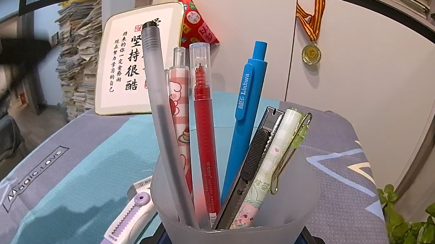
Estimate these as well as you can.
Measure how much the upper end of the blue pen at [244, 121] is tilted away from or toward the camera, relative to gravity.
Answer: 12 degrees away.
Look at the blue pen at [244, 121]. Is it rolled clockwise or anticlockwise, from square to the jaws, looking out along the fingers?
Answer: Clockwise.
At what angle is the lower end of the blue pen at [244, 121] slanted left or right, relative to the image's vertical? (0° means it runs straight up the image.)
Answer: 13 degrees left.
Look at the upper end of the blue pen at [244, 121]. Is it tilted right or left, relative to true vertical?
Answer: Right.
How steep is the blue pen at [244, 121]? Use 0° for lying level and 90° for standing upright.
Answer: 76 degrees.
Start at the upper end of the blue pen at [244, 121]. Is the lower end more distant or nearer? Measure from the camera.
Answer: More distant.
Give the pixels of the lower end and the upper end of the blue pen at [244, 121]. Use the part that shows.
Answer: [224, 202] and [262, 41]
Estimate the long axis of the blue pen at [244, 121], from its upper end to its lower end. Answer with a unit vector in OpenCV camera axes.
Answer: (-0.17, 0.95, 0.27)
